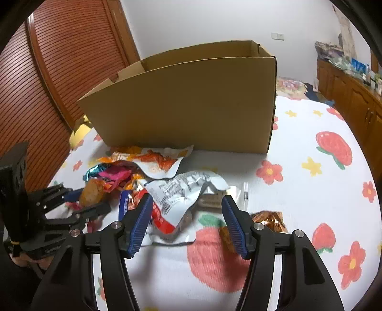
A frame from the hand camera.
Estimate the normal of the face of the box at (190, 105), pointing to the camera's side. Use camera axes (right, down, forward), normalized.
(-0.27, 0.76, -0.59)
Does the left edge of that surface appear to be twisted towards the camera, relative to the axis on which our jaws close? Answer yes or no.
no
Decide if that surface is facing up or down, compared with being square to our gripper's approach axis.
down
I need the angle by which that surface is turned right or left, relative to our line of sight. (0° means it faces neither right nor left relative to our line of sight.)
left by 18 degrees
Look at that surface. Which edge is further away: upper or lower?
lower
